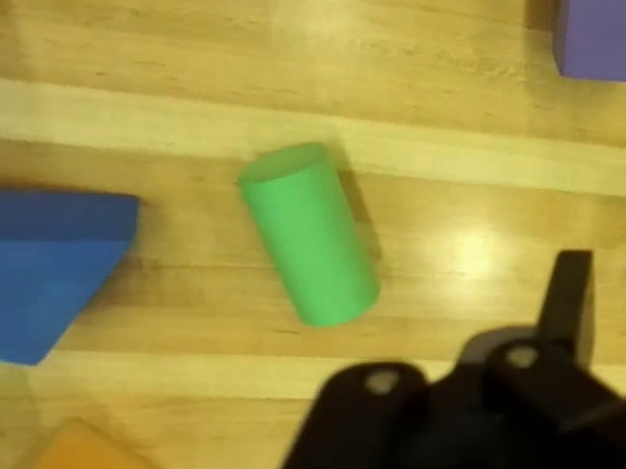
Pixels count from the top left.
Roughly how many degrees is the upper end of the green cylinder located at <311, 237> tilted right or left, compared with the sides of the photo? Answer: left by 23°
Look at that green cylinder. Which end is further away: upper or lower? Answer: lower
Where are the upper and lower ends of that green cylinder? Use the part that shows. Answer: <275, 151> and <346, 321>
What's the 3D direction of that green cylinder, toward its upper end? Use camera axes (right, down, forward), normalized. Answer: x=-0.34, y=-0.87, z=-0.36
